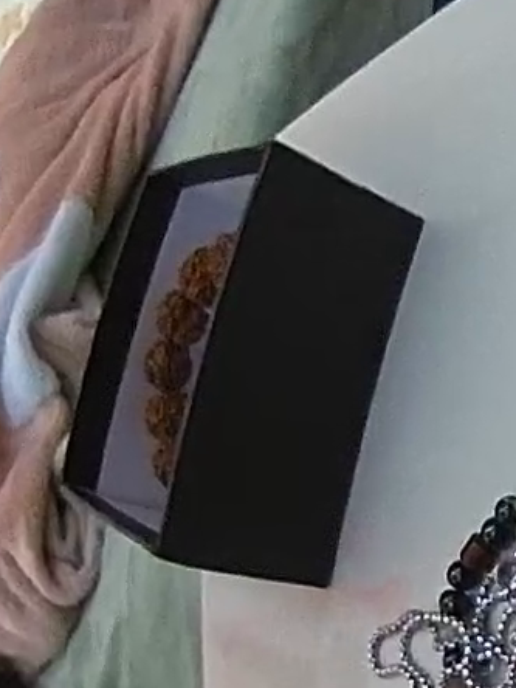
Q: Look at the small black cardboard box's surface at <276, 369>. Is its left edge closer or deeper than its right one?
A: Closer
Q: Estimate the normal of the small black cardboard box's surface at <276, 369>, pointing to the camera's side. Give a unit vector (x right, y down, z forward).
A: [0.45, 0.08, -0.89]
